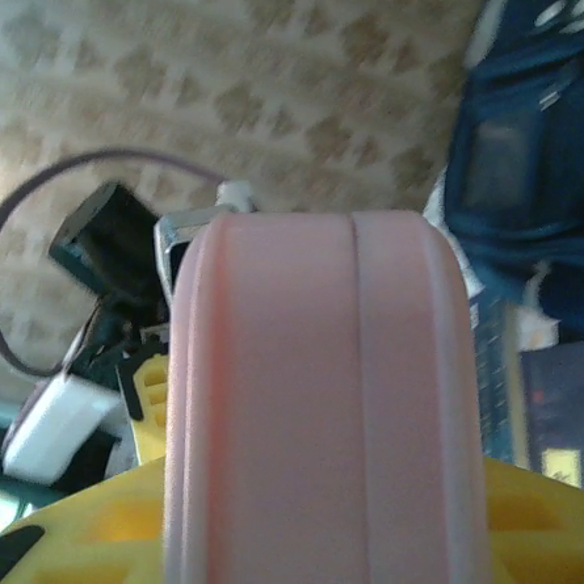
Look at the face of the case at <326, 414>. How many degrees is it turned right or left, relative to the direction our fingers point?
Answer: 4 degrees right.
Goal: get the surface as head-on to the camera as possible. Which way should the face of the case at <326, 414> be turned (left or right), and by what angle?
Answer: Turn it 4 degrees left.
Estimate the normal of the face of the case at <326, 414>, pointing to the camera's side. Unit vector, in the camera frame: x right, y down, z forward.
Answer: x=0.01, y=-0.21, z=-0.98
